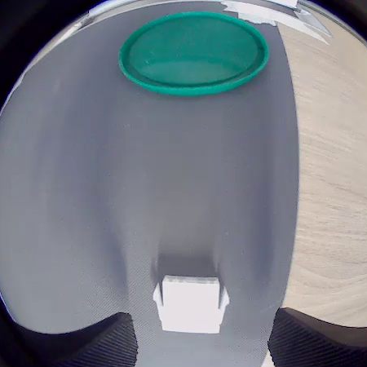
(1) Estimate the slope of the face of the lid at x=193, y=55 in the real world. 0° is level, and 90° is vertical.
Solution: 1 deg
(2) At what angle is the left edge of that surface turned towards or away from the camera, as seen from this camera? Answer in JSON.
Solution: {"direction": "away", "degrees": 2}
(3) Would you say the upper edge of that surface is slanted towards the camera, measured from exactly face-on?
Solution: no
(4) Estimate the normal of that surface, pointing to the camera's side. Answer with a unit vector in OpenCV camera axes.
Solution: (-0.07, -0.11, -0.99)
